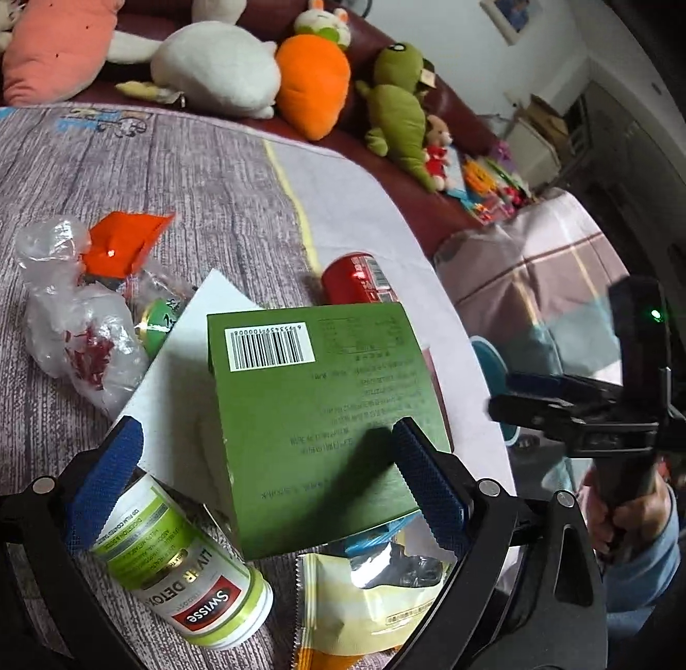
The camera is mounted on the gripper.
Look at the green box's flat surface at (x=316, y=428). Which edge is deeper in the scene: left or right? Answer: the right edge
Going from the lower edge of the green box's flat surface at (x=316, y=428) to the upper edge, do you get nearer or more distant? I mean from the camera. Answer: more distant
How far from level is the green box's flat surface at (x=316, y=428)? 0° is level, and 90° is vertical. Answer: 15 deg
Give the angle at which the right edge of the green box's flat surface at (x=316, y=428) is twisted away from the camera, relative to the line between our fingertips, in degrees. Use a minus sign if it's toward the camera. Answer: 8
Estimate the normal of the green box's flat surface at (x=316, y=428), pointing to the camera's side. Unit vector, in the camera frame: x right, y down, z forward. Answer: x=0.37, y=-0.45, z=-0.81
